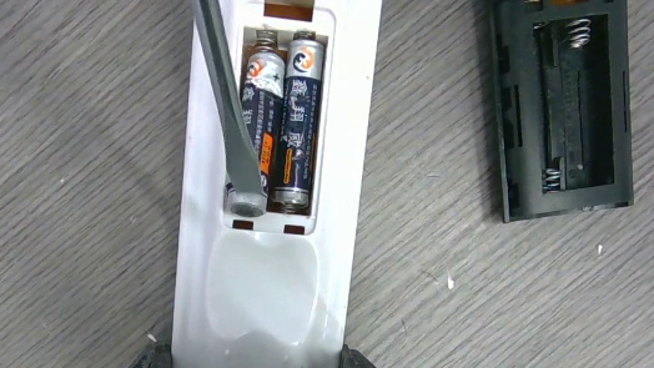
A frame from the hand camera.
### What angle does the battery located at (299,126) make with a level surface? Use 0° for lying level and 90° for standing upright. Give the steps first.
Ends: upper (310,30); lower (289,211)
Axis, lower to upper (right, down, forward): [0.11, -0.98, 0.17]
Up: [0.16, -0.11, -0.98]
Result: 2°.

